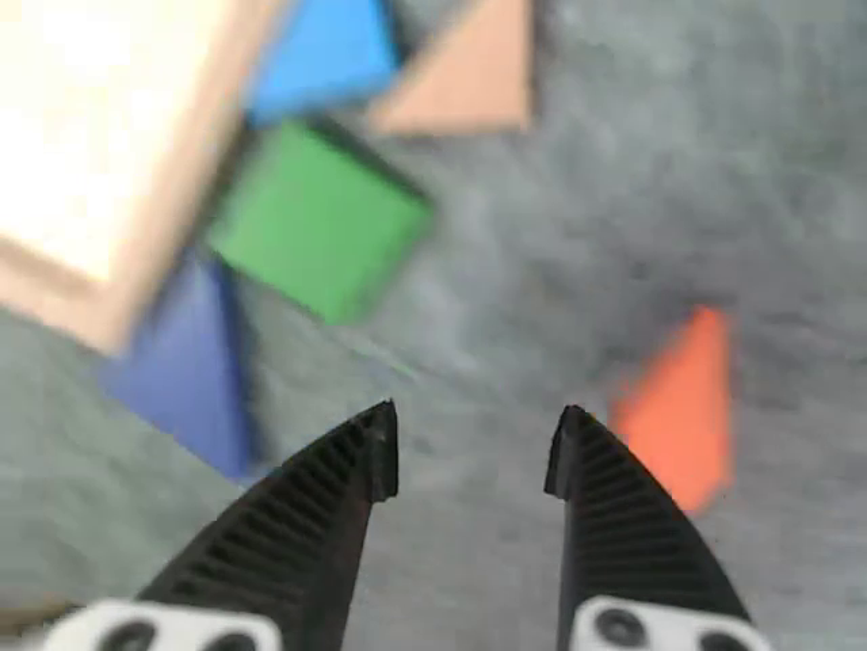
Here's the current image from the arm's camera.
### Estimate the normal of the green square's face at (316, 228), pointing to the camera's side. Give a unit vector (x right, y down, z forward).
(0.00, 0.39, -0.92)

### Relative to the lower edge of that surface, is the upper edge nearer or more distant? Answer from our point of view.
Nearer

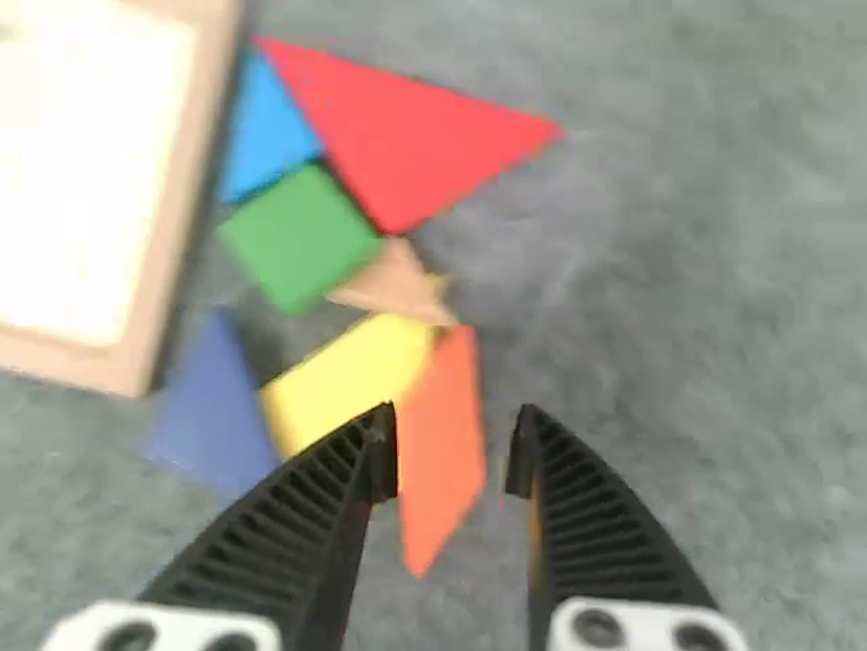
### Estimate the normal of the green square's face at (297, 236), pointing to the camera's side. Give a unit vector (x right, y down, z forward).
(0.13, -0.01, -0.99)

